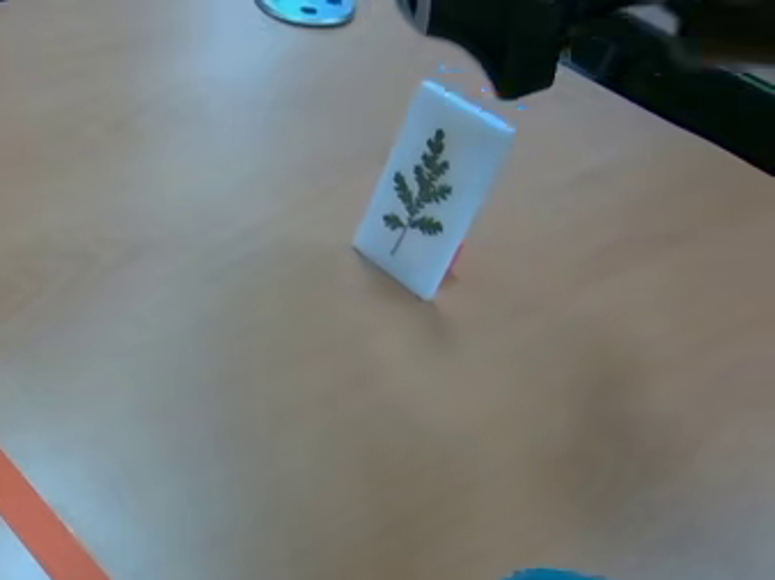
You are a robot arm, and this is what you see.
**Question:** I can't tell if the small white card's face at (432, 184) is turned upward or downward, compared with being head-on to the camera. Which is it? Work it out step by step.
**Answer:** Normal (right, down, forward): (-0.57, 0.25, -0.78)
Result: downward

